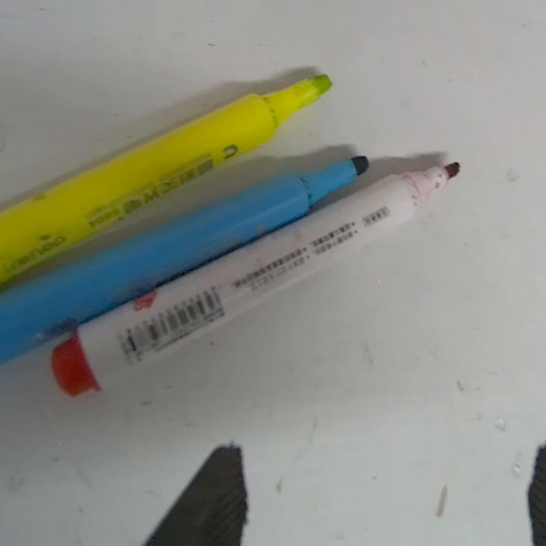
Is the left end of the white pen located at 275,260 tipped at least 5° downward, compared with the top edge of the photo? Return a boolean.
true

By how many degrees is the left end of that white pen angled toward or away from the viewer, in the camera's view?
toward the viewer by 15°

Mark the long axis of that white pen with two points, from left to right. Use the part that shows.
54,375 and 458,165

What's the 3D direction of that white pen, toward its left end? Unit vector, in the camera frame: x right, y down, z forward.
x=-0.88, y=0.42, z=-0.22

